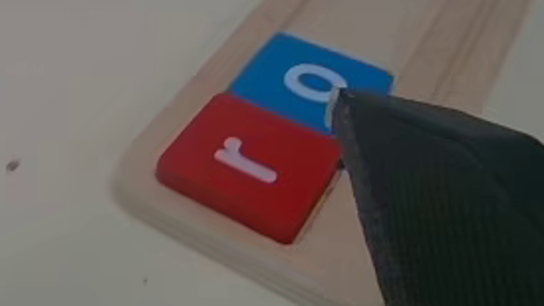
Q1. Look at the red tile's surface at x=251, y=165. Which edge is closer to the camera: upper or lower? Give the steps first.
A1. Normal (right, down, forward): x=0.18, y=-0.71, z=-0.68
Result: Lower.

